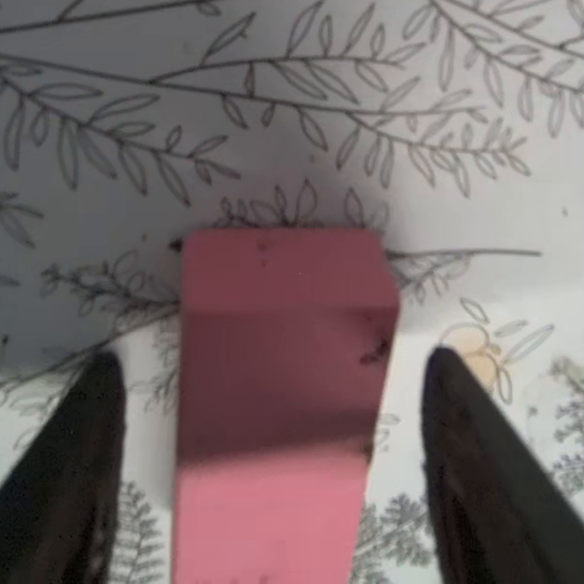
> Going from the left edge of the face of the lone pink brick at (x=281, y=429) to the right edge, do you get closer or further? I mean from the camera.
Further
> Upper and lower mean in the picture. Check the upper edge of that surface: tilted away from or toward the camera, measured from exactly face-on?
Toward
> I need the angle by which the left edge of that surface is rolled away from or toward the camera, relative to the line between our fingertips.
Toward by 6 degrees
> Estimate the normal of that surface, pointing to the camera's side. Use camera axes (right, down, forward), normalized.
(0.15, 0.67, -0.73)
